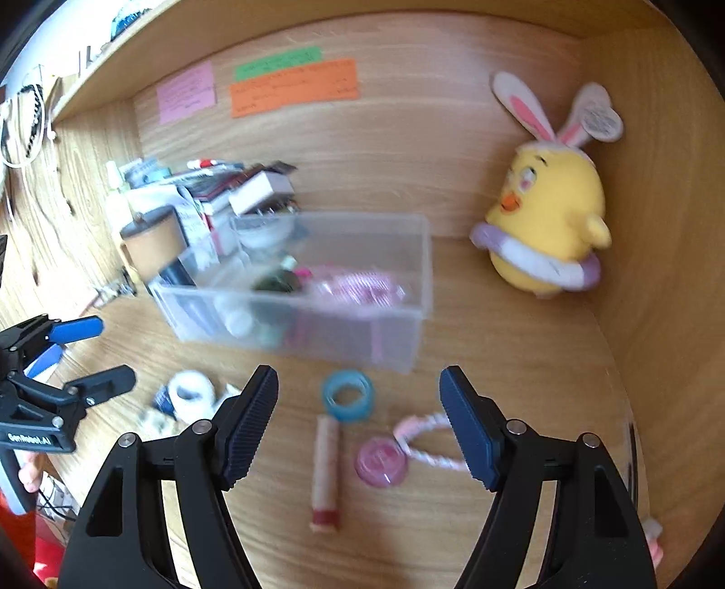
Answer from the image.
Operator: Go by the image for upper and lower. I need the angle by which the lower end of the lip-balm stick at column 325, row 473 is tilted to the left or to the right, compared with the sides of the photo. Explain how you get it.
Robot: Ends: lower column 324, row 531; upper column 327, row 414
Result: left by 1°
